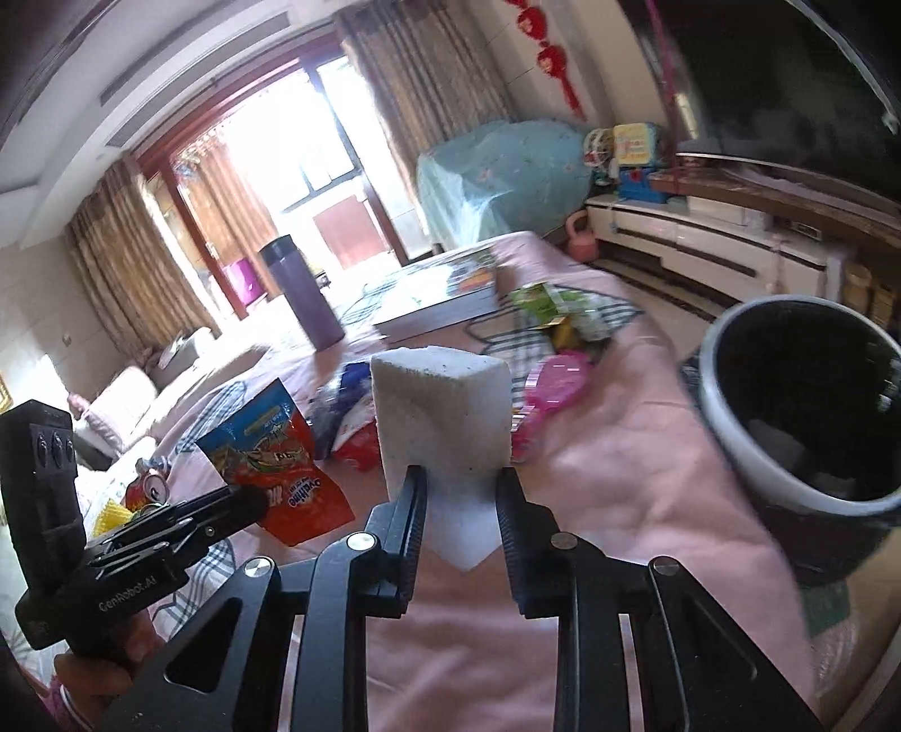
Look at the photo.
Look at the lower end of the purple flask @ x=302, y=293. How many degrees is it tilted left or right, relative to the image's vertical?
right by 28°
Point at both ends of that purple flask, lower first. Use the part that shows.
x=331, y=345 and x=275, y=239
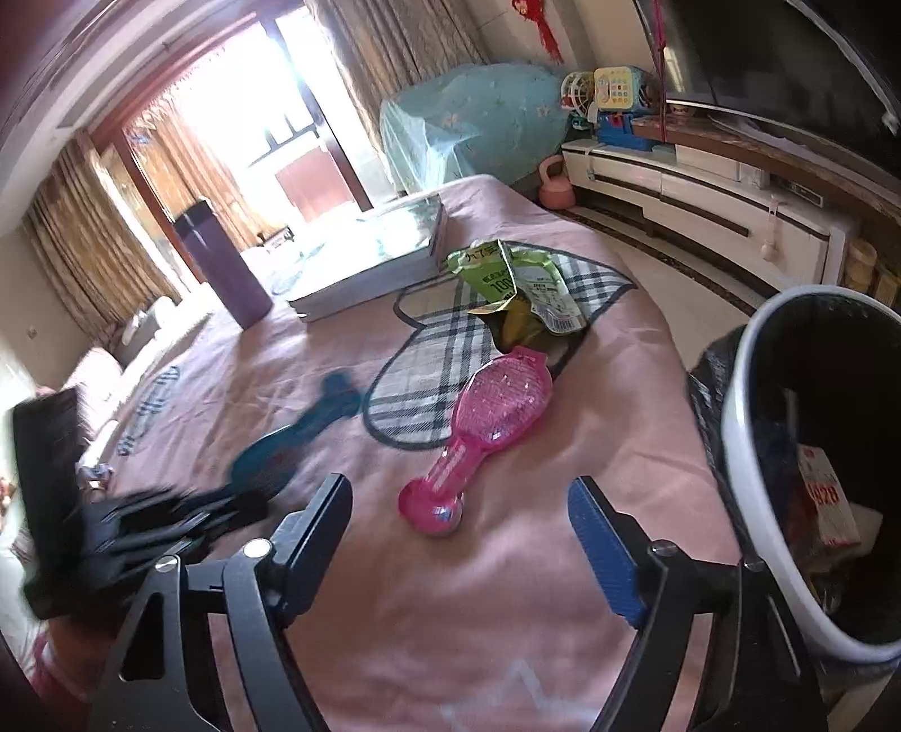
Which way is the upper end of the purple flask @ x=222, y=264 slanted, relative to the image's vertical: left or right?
left
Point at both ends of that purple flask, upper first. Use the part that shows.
x=188, y=208 and x=260, y=319
